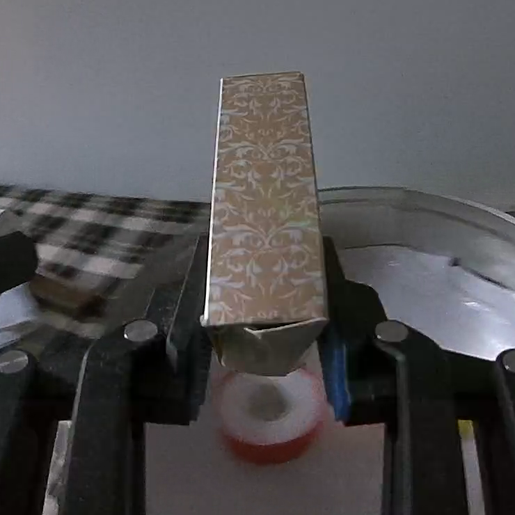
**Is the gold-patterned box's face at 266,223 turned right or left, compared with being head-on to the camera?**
Left.

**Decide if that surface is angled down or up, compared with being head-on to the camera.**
Up.

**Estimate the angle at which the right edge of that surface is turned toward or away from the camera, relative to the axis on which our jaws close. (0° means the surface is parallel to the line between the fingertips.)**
8° toward.

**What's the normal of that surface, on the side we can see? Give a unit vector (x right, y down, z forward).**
x=-0.14, y=-0.44, z=-0.89

